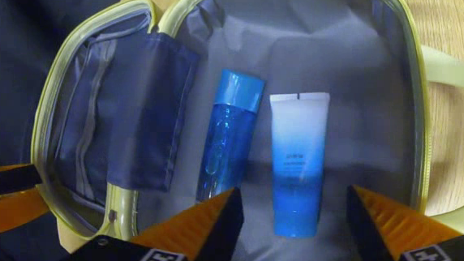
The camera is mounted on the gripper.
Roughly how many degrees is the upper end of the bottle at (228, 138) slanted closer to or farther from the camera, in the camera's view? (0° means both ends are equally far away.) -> 0 degrees.
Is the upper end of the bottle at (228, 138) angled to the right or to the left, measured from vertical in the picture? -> To the right.
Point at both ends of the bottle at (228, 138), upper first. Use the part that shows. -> (245, 73) and (213, 203)
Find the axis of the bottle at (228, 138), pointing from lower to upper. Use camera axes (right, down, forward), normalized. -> [0.22, -0.97, 0.04]
